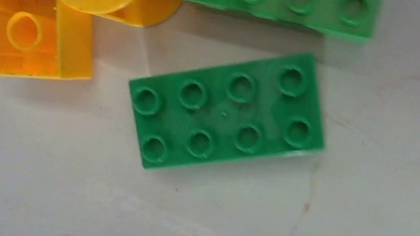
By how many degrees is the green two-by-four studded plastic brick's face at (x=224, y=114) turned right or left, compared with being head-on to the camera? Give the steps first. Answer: Normal (right, down, forward): (-0.29, 0.07, -0.95)
Result: 15 deg left
